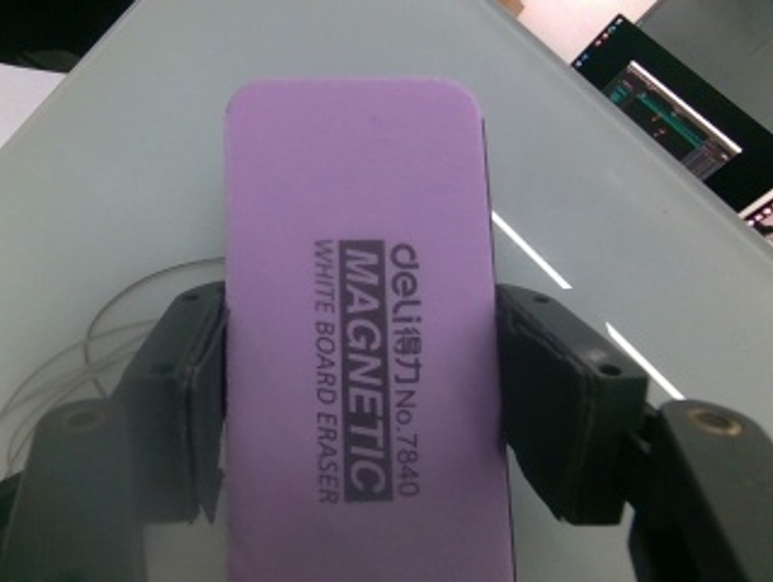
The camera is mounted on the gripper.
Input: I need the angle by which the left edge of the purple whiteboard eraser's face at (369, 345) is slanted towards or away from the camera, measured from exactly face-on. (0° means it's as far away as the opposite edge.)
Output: towards the camera by 6°
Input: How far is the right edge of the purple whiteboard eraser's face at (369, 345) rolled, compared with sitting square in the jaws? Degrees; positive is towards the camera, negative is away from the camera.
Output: 1
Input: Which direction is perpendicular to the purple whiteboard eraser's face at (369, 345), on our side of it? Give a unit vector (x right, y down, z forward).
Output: x=0.14, y=-0.10, z=-0.99
